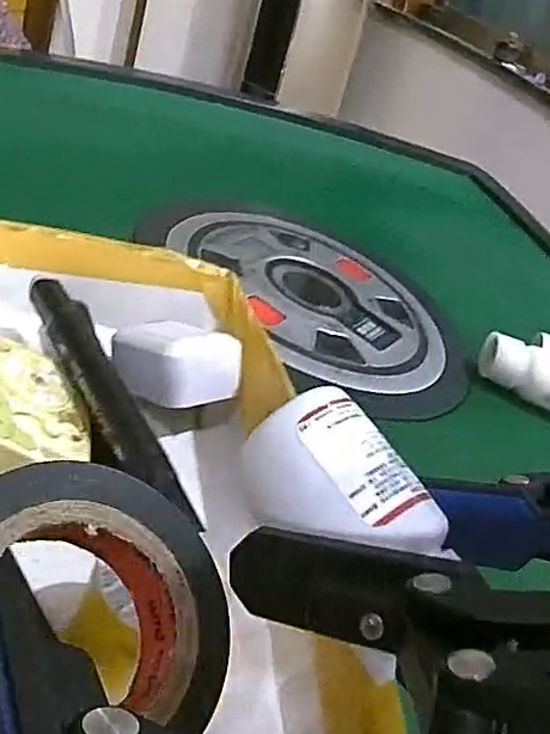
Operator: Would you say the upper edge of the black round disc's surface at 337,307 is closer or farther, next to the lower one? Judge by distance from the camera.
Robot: Farther
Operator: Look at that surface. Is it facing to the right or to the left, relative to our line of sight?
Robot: To the right
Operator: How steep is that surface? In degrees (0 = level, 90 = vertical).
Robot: 0°
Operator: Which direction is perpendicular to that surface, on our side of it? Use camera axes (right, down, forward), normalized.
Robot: [0.37, -0.78, -0.51]
